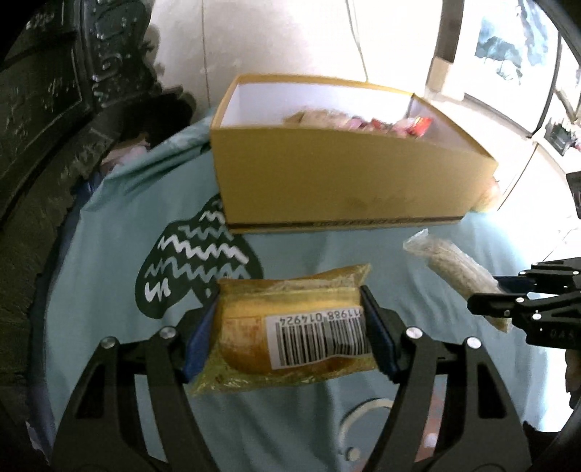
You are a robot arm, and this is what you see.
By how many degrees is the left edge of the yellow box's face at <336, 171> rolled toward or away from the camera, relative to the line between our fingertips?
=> toward the camera by 5 degrees
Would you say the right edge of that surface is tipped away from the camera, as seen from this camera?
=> yes
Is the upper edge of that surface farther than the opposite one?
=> no
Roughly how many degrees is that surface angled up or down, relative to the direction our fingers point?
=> down by 36 degrees
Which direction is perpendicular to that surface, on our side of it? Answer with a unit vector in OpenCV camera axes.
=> [0.09, 0.79, -0.60]
